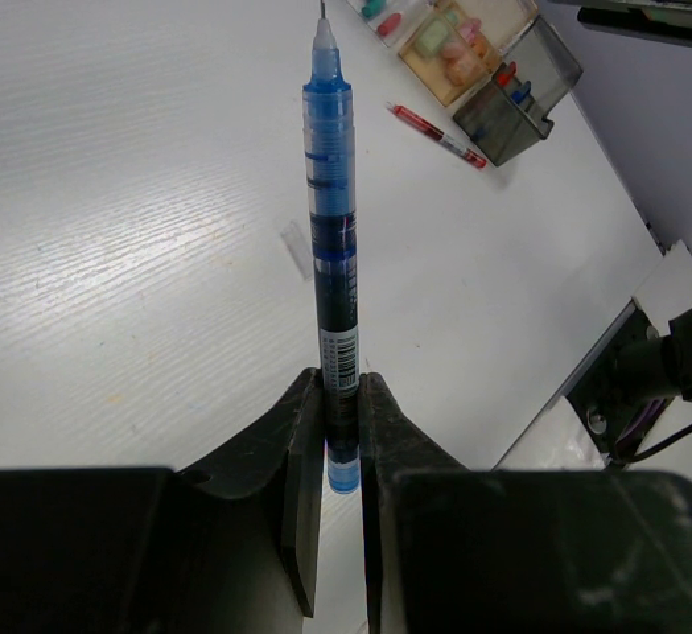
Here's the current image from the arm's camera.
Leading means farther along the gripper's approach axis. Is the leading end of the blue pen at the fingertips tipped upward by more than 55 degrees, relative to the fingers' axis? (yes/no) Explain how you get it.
Ends: upper (322, 1); lower (344, 493)
Axis, lower to upper (right, down, forward): [-0.03, -0.88, -0.48]
Fingers: [0.02, -0.77, 0.64]
Result: yes
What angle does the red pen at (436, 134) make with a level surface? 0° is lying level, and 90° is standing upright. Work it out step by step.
Ends: right (485, 166); left (387, 103)
Axis, left to right (right, down, forward): [0.85, 0.35, 0.41]
Up: [0.50, -0.27, -0.82]
Result: 0 degrees
